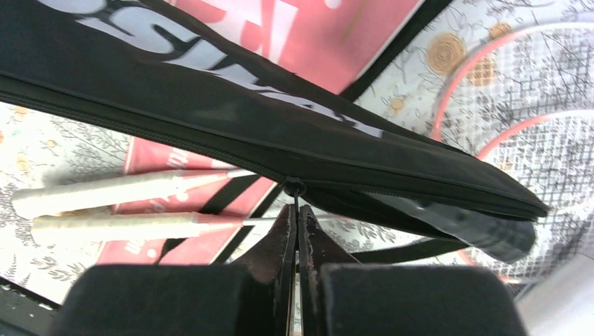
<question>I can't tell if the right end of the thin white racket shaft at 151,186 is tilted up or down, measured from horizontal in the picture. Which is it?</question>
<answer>up</answer>
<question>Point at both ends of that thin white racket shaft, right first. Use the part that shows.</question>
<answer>252,170 and 13,207</answer>
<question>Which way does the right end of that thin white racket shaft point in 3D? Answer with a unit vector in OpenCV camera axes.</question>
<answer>(0.99, -0.15, 0.03)</answer>
